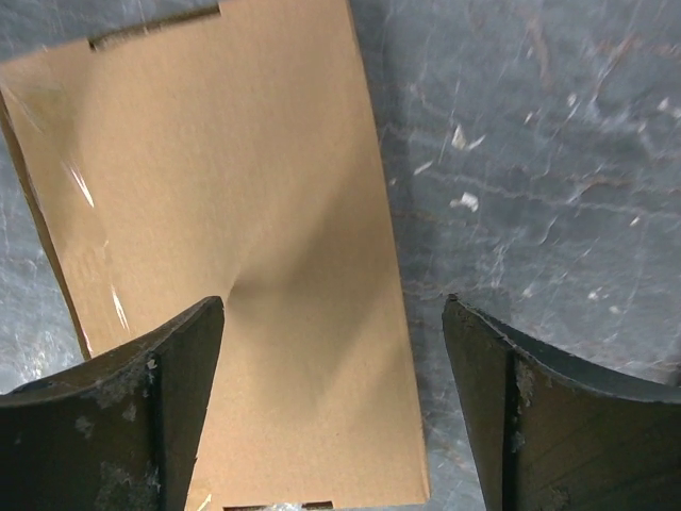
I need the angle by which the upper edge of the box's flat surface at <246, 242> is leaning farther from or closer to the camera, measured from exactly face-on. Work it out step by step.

Normal (right, down, forward): x=-0.12, y=0.25, z=-0.96
Result: 13 degrees closer to the camera

